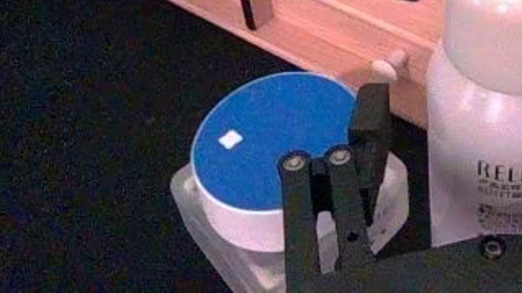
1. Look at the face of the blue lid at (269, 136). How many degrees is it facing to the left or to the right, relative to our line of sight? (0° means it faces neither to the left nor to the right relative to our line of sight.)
9 deg to the left
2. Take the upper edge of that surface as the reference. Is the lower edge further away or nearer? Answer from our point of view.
Nearer
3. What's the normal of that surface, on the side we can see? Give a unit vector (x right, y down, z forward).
x=-0.13, y=-0.62, z=-0.78
